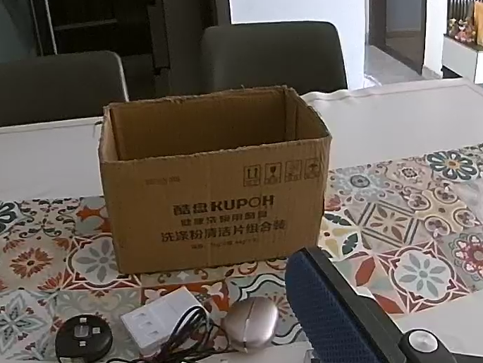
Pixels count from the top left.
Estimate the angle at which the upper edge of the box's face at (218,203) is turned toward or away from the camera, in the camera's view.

37 degrees toward the camera.

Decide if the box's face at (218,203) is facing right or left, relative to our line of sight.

Right.

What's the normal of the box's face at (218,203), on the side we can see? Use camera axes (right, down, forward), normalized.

x=0.19, y=0.55, z=-0.81

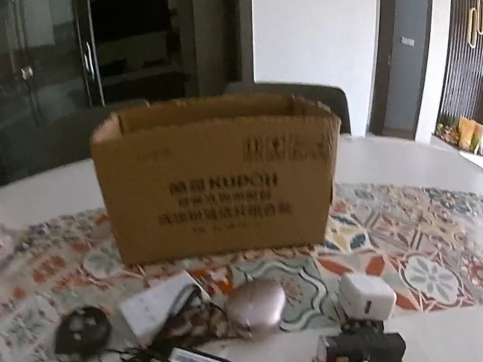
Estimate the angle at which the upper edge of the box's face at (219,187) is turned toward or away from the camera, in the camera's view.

26 degrees toward the camera.

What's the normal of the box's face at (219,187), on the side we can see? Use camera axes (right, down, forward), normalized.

x=0.13, y=0.42, z=-0.90

